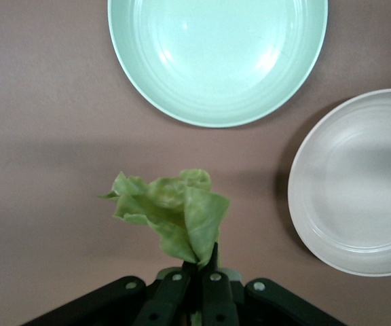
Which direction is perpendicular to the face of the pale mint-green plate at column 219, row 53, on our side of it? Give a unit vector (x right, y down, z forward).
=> (-0.10, 0.18, -0.98)
